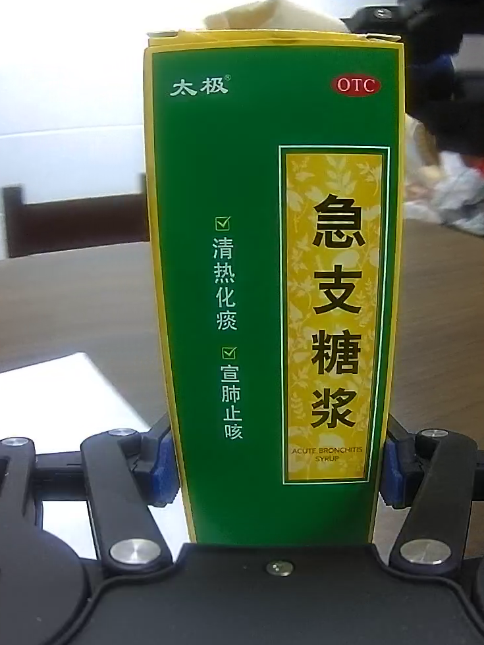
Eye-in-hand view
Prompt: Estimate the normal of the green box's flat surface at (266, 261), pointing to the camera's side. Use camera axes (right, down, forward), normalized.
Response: (-0.08, 0.37, -0.92)

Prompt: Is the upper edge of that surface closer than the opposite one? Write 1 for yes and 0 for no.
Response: 1

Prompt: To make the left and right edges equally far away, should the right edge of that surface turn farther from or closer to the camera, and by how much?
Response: turn it 2° farther from the camera

